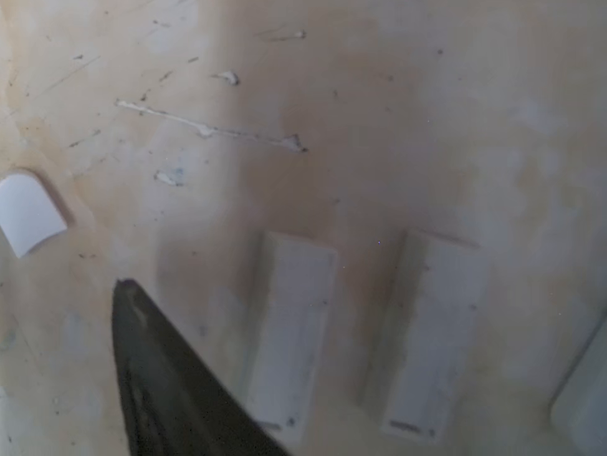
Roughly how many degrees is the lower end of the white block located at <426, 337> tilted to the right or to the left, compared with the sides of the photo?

14° left

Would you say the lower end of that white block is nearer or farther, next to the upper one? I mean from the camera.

farther

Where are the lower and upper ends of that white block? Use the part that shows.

<399, 442> and <451, 238>

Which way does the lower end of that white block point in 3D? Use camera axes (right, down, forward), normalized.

x=-0.27, y=0.93, z=0.25

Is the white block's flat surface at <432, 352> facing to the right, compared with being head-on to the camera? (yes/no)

yes

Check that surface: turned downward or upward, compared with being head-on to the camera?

down

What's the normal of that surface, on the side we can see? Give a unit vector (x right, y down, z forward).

x=0.51, y=0.37, z=-0.78

